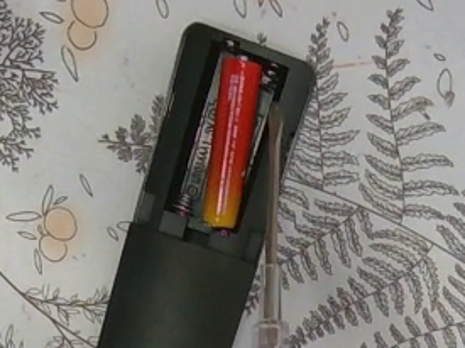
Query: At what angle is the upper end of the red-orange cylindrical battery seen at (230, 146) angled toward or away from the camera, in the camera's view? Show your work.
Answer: Ends: upper (244, 56); lower (218, 228)
Axis, lower to upper (right, down, forward): (0.17, -0.99, 0.03)
Result: 4 degrees away
